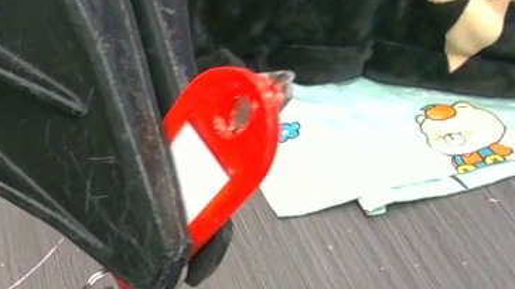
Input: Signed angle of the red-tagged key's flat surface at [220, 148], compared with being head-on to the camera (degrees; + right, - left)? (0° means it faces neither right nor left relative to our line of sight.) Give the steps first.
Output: Normal (right, down, forward): x=-0.60, y=0.01, z=-0.80
Result: -41
